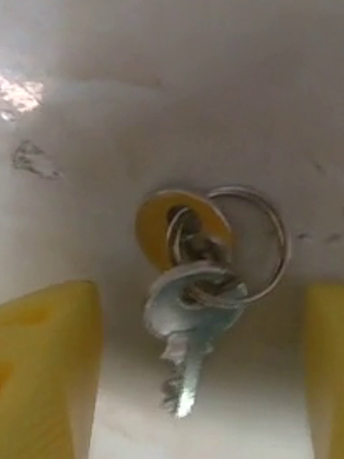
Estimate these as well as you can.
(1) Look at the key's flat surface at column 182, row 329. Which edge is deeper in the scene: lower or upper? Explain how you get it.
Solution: Normal (right, down, forward): x=-0.10, y=0.58, z=-0.81
Result: lower
